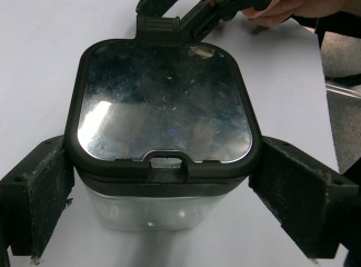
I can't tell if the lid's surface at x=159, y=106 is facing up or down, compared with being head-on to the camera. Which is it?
Up

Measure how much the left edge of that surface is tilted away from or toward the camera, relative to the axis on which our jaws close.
2 deg toward

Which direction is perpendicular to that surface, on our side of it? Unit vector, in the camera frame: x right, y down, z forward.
x=0.18, y=-0.50, z=-0.85

